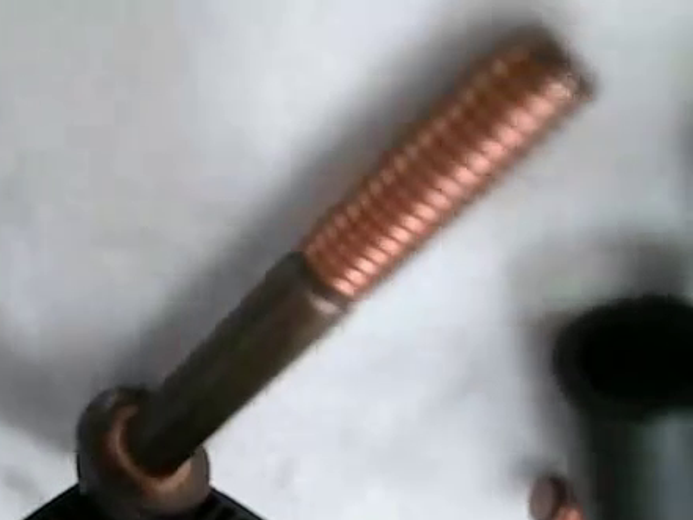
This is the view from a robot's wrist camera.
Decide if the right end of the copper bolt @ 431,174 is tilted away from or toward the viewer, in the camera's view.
Toward
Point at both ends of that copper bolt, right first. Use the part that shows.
565,53 and 317,276
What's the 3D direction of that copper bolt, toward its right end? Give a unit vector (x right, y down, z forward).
x=0.69, y=-0.62, z=-0.38
